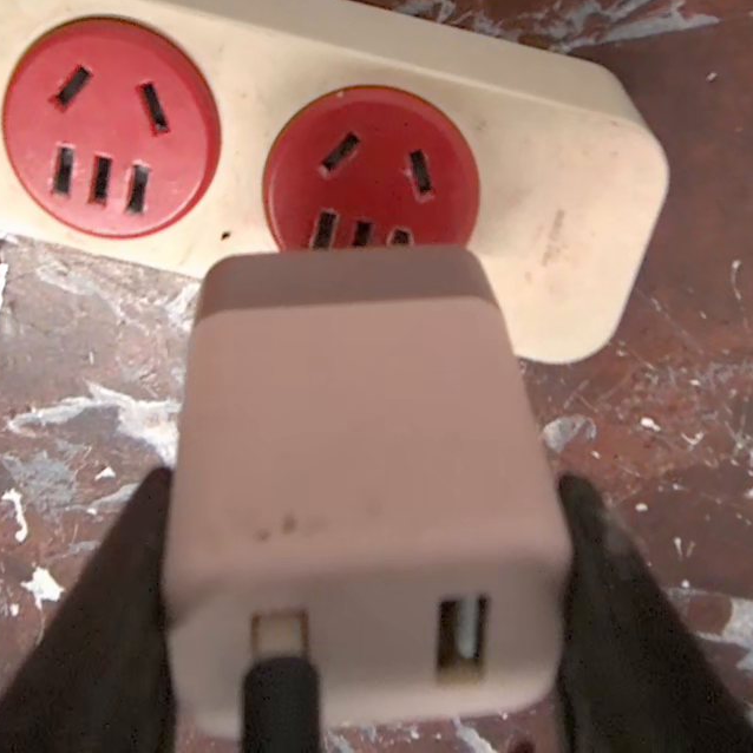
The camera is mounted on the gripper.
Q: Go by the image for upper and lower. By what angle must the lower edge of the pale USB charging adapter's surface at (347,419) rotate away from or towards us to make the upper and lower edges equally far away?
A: turn it away from us by 41 degrees
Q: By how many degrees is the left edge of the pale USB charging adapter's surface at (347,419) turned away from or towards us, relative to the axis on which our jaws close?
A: 0 degrees
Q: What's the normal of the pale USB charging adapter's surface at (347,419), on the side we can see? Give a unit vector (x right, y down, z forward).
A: x=0.01, y=-0.68, z=-0.73
